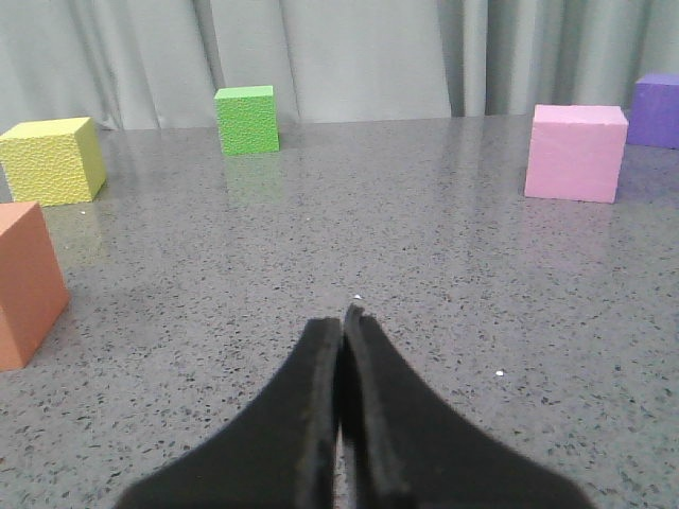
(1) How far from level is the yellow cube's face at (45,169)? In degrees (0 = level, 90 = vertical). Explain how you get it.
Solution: Normal (right, down, forward): x=0.24, y=0.45, z=-0.86
Up: x=-0.05, y=-0.89, z=-0.46
Result: 89°.
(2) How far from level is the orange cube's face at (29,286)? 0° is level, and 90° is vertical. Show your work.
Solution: Normal (right, down, forward): x=0.99, y=-0.08, z=0.06
Up: x=-0.05, y=-0.89, z=-0.46
Result: 90°.
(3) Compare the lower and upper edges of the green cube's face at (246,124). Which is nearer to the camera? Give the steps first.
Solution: Normal (right, down, forward): x=0.16, y=0.48, z=-0.86
Result: Upper.
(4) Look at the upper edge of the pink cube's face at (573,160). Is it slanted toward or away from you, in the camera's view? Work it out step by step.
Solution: Normal (right, down, forward): x=-0.36, y=0.45, z=-0.82
Result: Toward.
